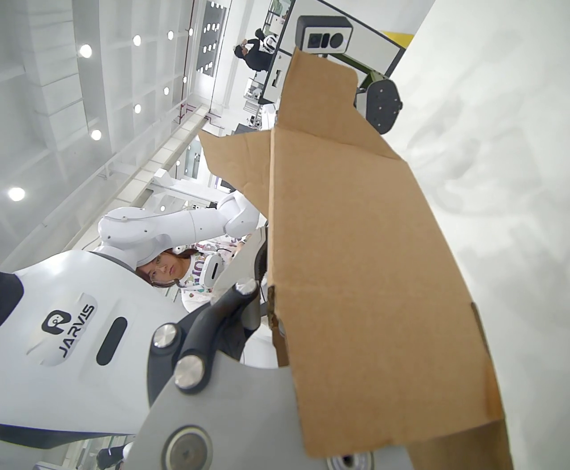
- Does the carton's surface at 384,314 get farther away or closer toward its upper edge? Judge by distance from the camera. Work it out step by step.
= Normal (right, down, forward): (0.07, -0.49, -0.87)
Result: Farther away.
